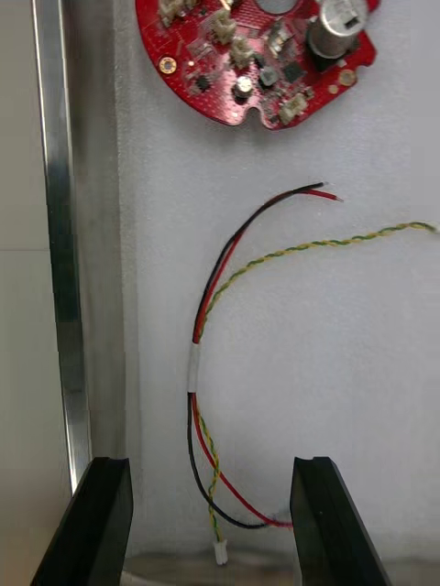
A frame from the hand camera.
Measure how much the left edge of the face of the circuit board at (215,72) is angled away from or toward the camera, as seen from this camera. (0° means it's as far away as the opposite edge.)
Toward by 3°.
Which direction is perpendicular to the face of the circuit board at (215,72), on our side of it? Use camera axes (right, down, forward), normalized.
(0.06, 0.12, -0.99)
